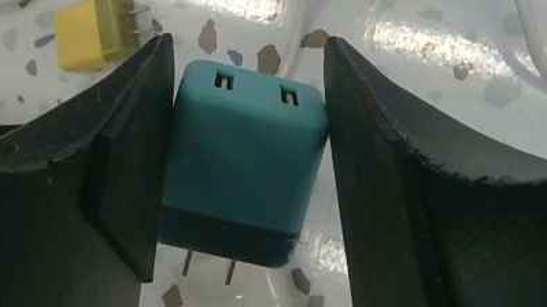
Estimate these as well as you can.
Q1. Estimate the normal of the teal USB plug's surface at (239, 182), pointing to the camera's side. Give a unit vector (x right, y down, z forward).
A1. (0.08, 0.48, -0.87)

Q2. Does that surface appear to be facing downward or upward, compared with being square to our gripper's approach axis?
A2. up

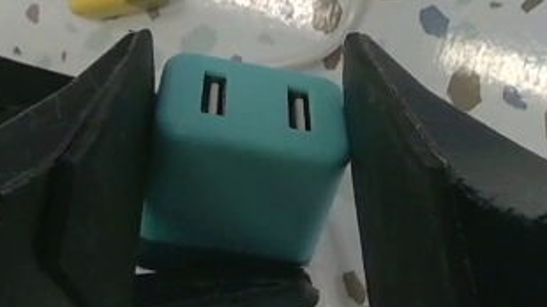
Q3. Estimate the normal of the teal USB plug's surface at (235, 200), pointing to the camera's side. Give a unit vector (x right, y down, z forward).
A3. (0.06, 0.64, -0.76)

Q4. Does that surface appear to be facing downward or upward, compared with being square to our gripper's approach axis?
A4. up

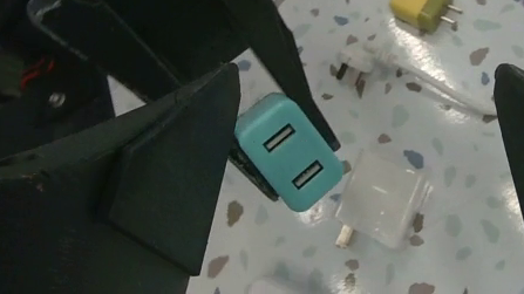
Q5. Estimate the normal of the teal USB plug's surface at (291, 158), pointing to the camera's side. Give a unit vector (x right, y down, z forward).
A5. (0.14, 0.21, -0.97)

